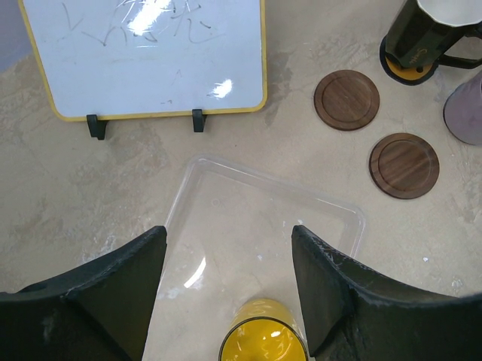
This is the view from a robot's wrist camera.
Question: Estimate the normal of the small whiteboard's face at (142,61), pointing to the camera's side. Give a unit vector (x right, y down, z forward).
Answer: [-0.05, 0.39, -0.92]

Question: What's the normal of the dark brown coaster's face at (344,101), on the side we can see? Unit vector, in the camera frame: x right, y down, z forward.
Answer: [-0.09, -0.17, -0.98]

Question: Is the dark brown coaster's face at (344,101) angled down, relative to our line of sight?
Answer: no

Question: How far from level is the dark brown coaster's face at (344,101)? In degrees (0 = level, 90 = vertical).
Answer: 0 degrees

